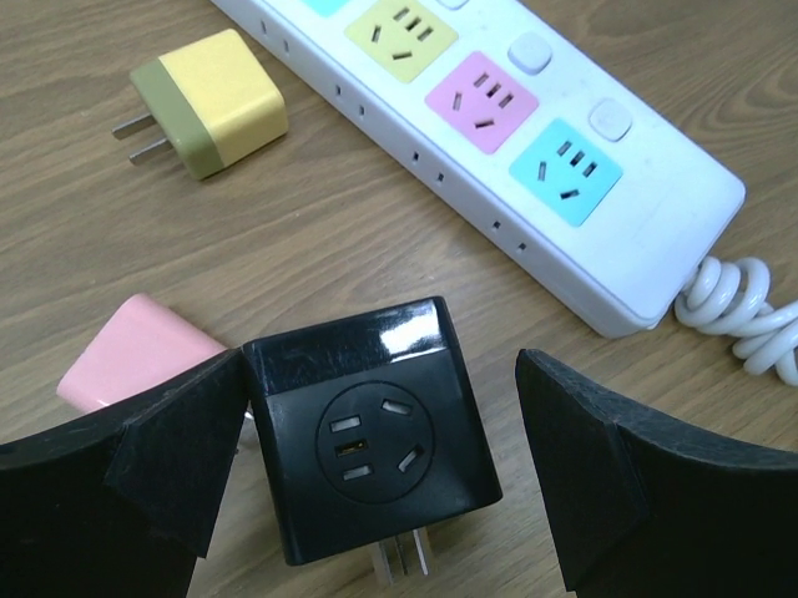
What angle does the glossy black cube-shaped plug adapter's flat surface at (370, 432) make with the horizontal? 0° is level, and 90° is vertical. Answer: 2°.
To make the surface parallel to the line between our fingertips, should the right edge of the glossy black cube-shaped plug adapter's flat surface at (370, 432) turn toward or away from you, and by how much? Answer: Turn it 6° toward me.
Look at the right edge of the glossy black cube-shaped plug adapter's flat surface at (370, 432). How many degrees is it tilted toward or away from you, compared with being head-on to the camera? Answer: 3° away from me.
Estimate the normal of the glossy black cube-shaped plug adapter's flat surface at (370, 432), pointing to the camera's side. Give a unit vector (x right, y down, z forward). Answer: x=0.10, y=-0.21, z=-0.97
